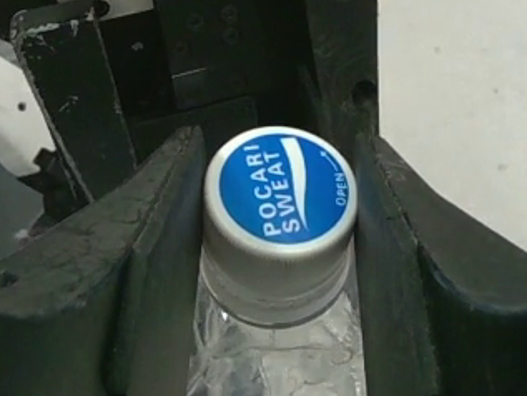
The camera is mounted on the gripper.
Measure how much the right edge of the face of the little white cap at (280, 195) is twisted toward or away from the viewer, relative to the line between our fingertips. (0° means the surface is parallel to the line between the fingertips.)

away by 2°

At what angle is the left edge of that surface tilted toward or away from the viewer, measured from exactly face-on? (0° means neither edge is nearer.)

toward by 2°

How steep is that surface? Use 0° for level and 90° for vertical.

16°

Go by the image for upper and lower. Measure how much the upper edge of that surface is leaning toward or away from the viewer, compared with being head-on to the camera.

away by 23°

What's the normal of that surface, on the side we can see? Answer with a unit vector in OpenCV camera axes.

[0.01, -0.39, -0.92]

